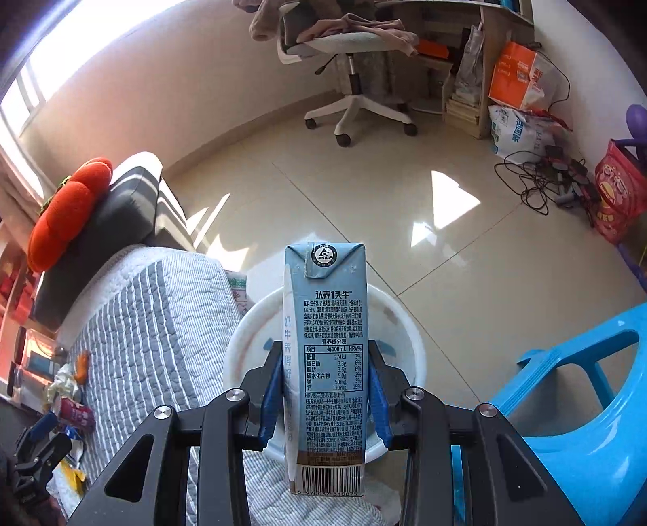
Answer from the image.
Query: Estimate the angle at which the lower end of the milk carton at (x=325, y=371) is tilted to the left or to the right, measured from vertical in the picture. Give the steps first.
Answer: Ends: lower (x=325, y=497); upper (x=326, y=242)
Result: 0 degrees
